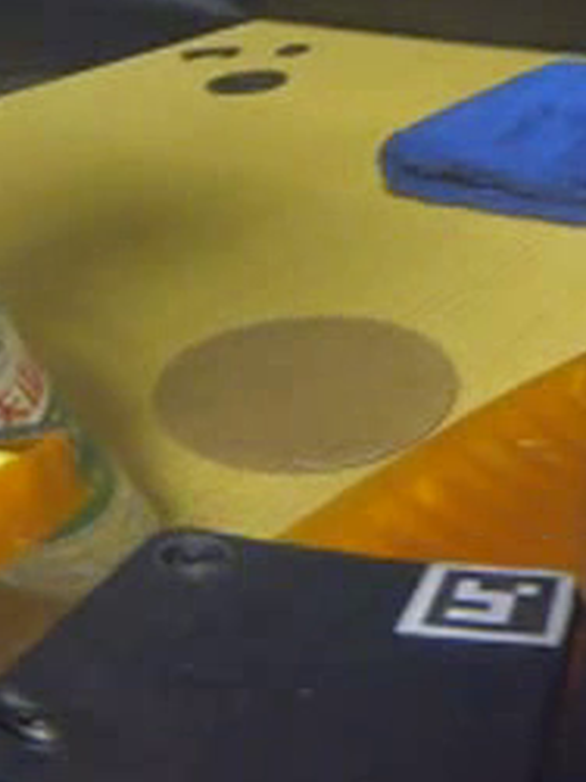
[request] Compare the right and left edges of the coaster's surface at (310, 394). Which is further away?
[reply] Left.
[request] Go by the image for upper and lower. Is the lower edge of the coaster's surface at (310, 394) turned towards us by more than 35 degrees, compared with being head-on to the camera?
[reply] Yes.
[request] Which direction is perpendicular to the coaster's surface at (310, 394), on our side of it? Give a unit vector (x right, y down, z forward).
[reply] (-0.23, -0.78, -0.58)
